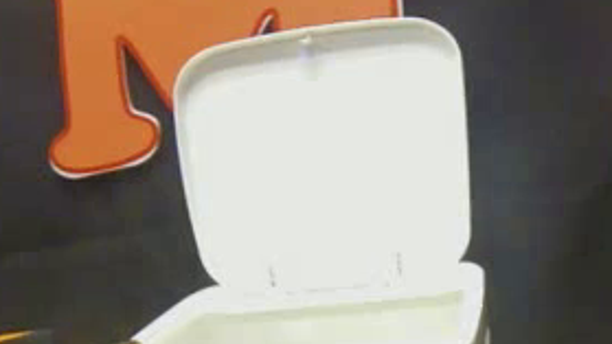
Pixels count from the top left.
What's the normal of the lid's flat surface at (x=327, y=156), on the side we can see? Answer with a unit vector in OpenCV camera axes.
x=-0.29, y=0.19, z=-0.94
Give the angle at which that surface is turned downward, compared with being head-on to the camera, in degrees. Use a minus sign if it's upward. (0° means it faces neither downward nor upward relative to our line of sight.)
10
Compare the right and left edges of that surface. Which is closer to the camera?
right
